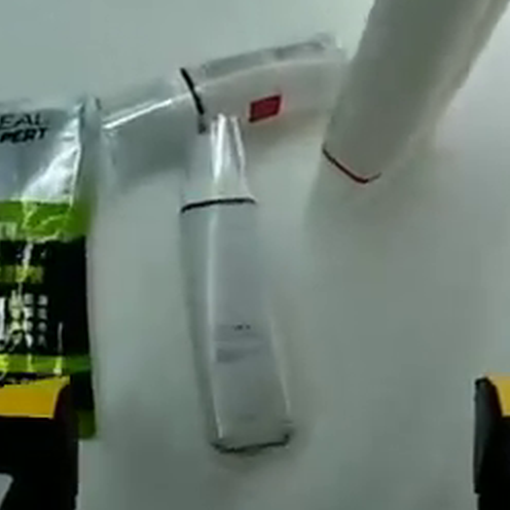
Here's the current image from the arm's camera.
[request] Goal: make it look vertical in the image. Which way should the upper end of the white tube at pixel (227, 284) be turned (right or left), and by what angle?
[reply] turn it 7 degrees right
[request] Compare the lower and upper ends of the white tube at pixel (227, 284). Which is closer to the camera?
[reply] lower
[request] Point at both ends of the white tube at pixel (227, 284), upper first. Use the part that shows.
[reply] (209, 116) and (252, 449)
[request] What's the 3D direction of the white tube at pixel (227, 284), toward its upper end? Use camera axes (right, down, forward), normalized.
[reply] (-0.14, -0.92, 0.37)
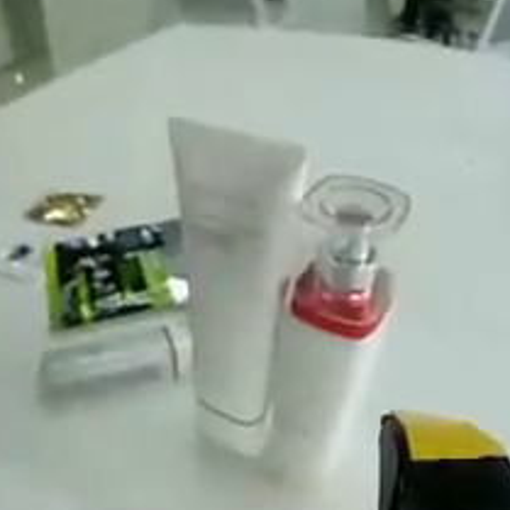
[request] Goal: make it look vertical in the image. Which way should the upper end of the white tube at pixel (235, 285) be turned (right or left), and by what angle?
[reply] turn it 4 degrees left
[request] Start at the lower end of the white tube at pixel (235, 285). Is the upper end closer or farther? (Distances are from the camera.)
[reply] closer
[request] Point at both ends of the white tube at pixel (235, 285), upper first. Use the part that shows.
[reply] (242, 117) and (219, 451)
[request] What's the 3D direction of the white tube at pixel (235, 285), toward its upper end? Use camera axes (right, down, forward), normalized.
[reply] (0.06, -0.84, -0.55)
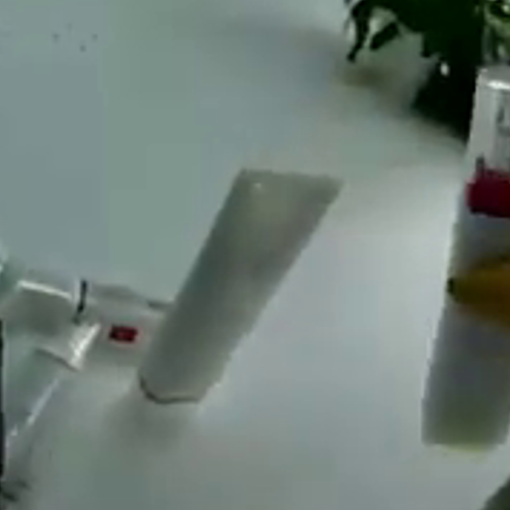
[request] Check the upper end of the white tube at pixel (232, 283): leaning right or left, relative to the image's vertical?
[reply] right
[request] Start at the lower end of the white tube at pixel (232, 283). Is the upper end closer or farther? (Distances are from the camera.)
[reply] closer
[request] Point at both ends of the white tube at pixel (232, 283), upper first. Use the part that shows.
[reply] (303, 161) and (161, 402)
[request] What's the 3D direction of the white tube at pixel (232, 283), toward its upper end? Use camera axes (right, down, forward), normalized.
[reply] (0.42, -0.73, -0.53)
